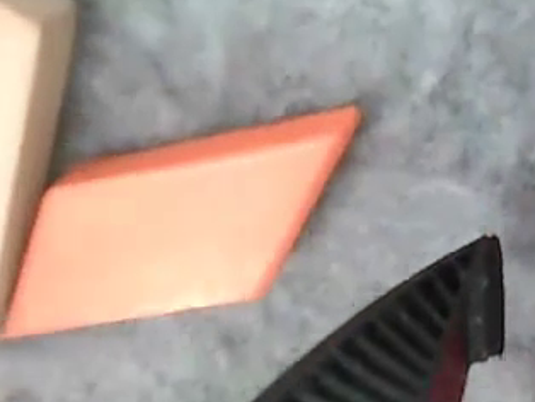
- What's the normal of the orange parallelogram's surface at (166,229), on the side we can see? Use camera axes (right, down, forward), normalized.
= [-0.36, 0.51, -0.78]
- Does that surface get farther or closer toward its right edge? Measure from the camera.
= Closer.
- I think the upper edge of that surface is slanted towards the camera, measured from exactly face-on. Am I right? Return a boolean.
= True
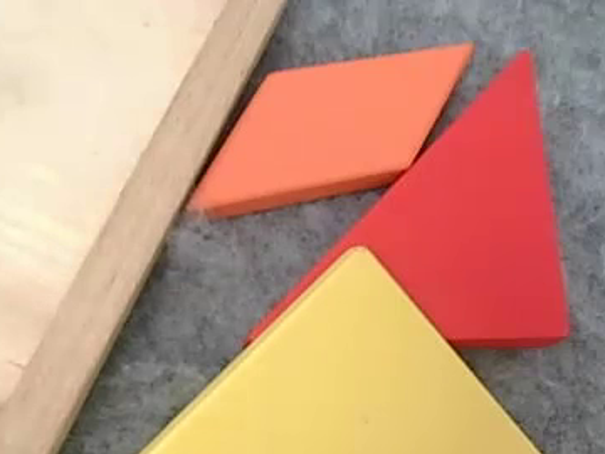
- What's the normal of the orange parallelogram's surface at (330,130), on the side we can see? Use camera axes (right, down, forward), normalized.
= [0.22, -0.36, -0.91]
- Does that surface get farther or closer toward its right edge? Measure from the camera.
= Farther.
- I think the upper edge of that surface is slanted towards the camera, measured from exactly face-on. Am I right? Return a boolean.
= False
